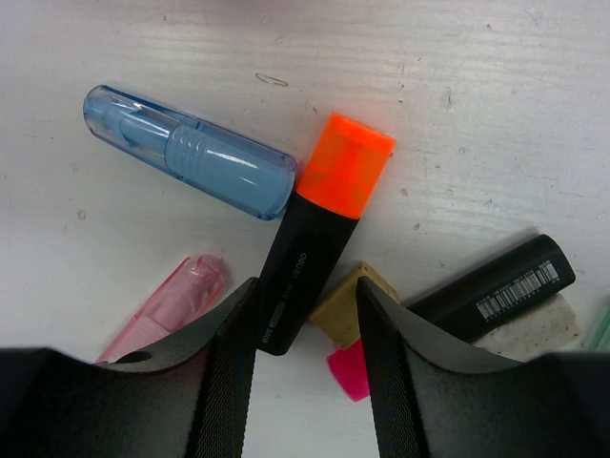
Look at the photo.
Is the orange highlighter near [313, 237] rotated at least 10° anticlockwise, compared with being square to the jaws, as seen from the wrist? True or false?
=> False.
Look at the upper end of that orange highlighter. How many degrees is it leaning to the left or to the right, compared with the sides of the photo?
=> 23° to the right.
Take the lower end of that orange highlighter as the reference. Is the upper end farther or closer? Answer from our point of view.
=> Closer.
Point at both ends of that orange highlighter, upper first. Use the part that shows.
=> [361, 124] and [266, 351]
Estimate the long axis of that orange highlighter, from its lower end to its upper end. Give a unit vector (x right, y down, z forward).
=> (0.35, -0.87, -0.34)
